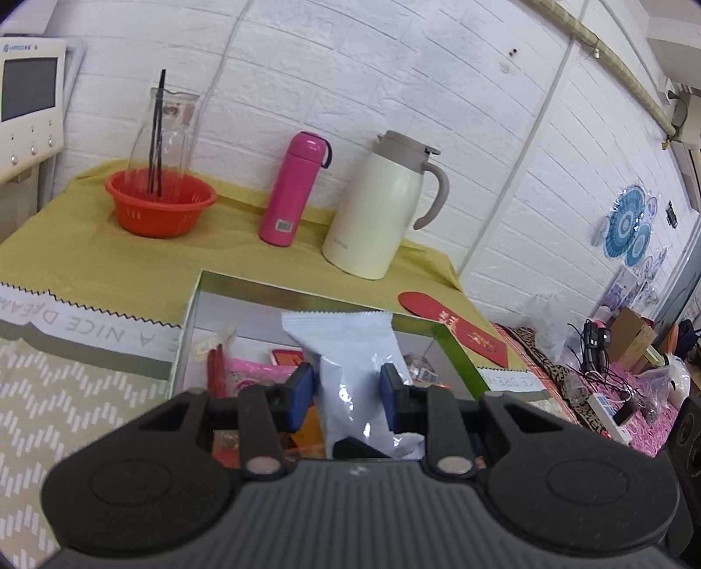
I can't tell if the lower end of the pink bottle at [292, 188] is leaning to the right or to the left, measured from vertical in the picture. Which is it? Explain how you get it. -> Ends: lower [271, 244]; upper [316, 134]
Result: Left
